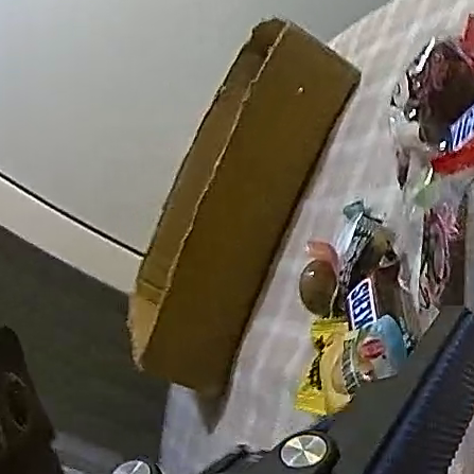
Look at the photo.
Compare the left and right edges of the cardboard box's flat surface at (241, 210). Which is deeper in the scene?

Right.

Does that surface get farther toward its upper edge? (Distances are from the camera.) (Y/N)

N

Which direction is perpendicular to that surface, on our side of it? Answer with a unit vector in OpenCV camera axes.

x=0.21, y=0.25, z=-0.94

